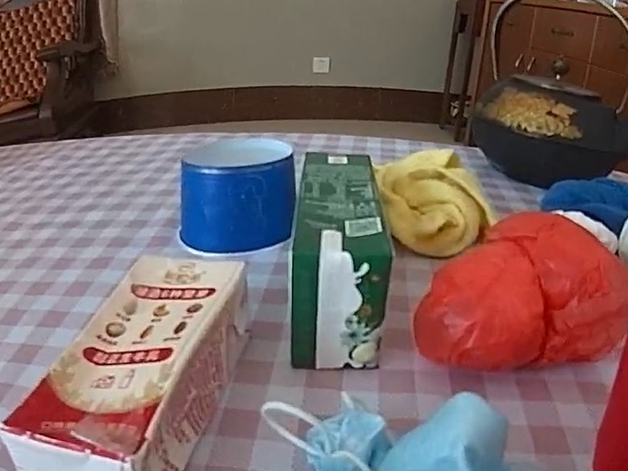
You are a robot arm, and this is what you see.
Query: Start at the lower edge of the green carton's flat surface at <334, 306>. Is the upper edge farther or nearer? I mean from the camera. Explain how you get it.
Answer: Normal (right, down, forward): (-0.10, 0.35, -0.93)
Result: Nearer
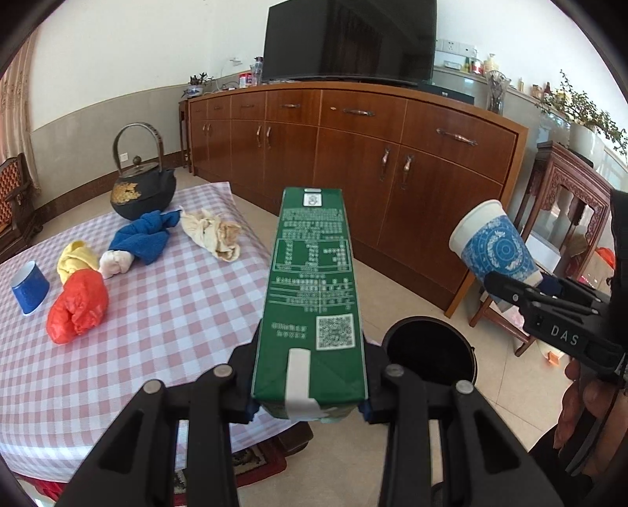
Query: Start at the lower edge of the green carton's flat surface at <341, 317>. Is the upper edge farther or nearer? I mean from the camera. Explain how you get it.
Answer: Normal (right, down, forward): (0.04, -0.70, -0.71)
Result: Farther
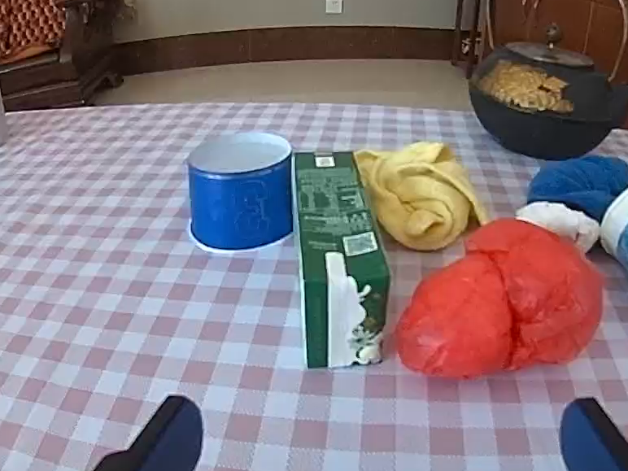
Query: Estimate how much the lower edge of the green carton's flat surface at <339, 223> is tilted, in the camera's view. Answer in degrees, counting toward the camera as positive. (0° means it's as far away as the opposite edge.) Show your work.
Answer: Normal (right, down, forward): (-0.01, -0.83, -0.56)
Result: 58
